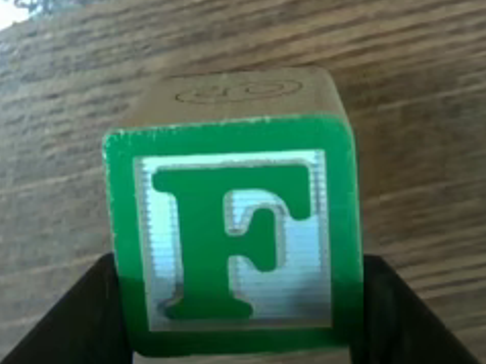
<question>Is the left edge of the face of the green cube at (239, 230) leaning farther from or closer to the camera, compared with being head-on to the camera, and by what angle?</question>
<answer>3° farther</answer>
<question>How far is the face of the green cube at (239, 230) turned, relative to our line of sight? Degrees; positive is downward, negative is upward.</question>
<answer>22</answer>
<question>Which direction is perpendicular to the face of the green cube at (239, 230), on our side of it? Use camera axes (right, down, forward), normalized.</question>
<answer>(-0.05, 0.32, -0.95)</answer>
